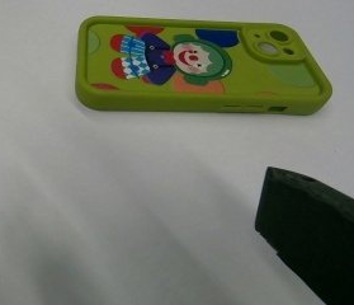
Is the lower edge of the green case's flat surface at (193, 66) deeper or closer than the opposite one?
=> closer
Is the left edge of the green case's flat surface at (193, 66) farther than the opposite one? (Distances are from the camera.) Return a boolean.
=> false
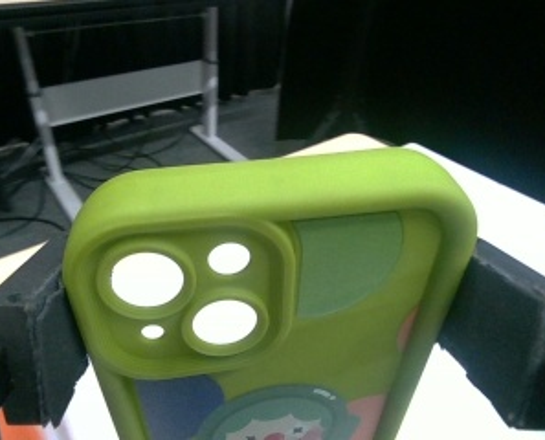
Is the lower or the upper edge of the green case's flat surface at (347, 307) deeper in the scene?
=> lower
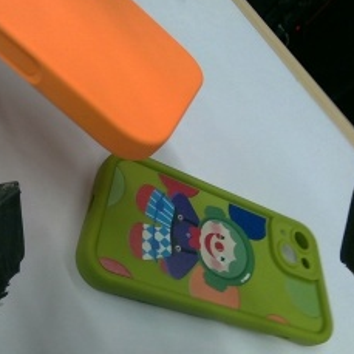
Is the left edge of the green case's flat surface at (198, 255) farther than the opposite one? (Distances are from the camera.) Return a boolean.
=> false
